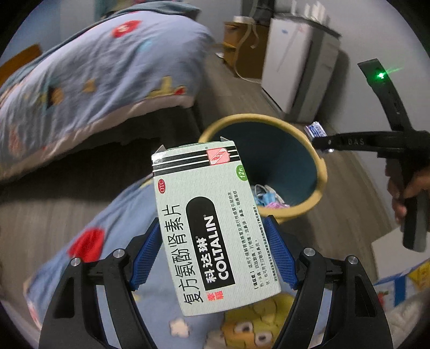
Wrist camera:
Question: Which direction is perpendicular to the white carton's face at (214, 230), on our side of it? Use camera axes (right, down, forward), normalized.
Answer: x=0.08, y=-0.43, z=-0.90

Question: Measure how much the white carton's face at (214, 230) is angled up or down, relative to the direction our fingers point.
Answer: Up by 40°.

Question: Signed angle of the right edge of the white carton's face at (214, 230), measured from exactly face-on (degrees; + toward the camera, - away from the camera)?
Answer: -4

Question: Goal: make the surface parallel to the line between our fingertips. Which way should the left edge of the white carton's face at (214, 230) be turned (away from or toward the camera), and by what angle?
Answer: Turn it away from the camera by 4°.

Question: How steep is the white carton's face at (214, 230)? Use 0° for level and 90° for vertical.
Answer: 11°.

